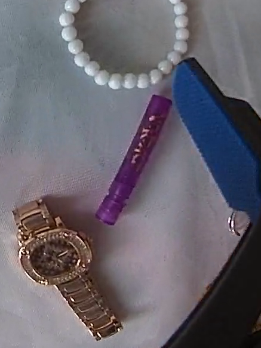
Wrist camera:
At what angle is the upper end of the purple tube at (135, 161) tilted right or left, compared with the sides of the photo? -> 25° right
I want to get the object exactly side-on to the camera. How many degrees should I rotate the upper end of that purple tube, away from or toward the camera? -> turn it 6° away from the camera
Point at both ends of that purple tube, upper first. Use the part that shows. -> (163, 96) and (103, 223)
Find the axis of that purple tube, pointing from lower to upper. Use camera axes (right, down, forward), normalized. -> x=0.39, y=-0.91, z=-0.14
